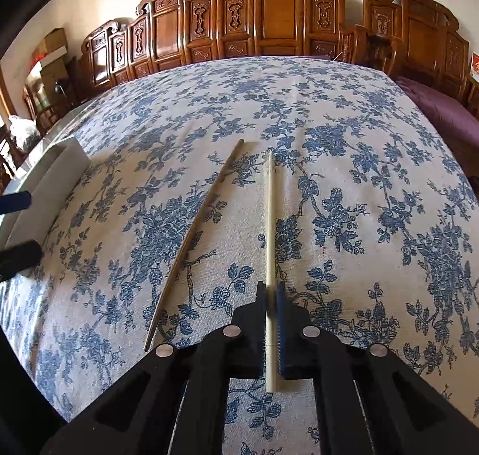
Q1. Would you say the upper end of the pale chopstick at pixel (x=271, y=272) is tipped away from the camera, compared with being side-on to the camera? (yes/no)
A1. yes

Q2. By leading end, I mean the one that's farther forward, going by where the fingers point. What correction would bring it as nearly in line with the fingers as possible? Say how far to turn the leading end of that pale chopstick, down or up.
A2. turn it down by 43 deg

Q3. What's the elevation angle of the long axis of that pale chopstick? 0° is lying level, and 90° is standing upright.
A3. 1 deg

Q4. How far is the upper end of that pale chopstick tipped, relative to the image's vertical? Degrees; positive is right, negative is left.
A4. 0

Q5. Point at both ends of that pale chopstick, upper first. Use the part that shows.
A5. (x=270, y=152) and (x=271, y=391)

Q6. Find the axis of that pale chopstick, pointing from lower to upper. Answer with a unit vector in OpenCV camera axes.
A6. [0.08, -0.82, 0.57]

